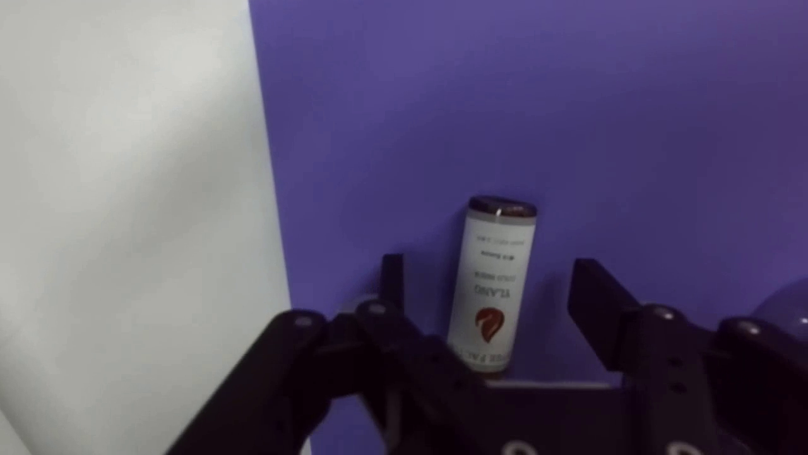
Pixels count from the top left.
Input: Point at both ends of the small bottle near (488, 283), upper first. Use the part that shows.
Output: (504, 198) and (472, 371)
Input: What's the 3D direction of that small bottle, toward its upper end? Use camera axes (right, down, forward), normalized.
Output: [0.14, -0.97, -0.20]
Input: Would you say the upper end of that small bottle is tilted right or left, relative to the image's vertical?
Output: Right
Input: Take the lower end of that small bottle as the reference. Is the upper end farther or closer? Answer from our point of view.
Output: Closer
